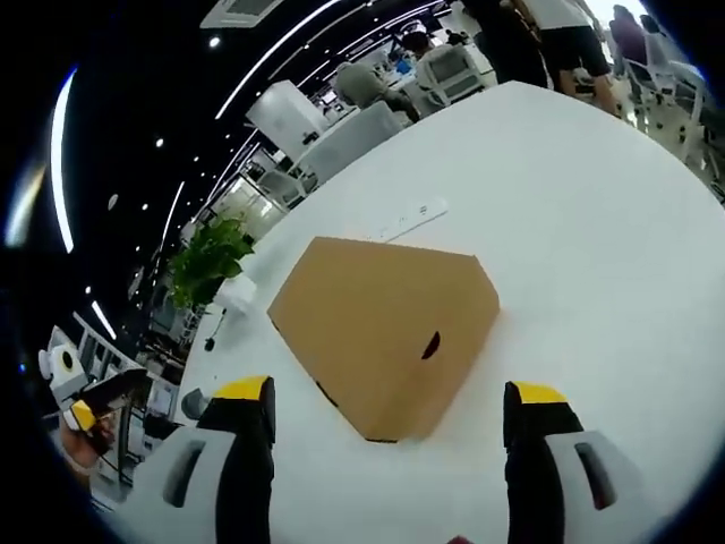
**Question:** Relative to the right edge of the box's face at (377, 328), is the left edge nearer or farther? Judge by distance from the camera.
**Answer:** Farther

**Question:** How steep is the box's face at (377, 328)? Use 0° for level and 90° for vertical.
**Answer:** 1°

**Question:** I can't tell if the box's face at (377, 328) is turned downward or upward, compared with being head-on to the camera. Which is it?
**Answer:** Upward

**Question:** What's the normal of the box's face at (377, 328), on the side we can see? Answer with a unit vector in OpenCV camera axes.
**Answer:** x=-0.62, y=-0.56, z=-0.55

